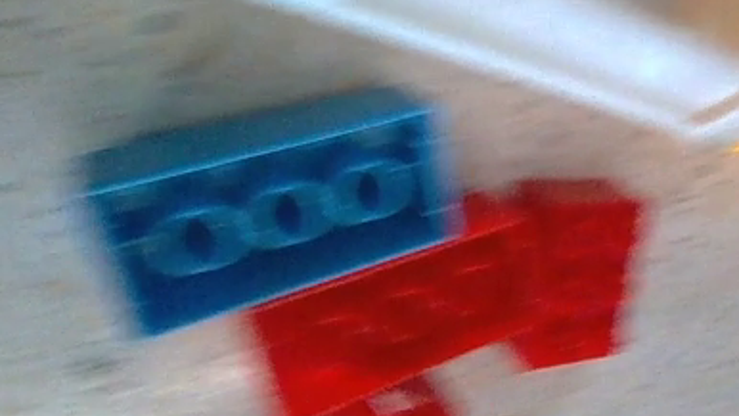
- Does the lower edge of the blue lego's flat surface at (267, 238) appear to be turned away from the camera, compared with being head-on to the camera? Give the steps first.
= Normal (right, down, forward): (0.29, 0.31, -0.90)
Result: yep
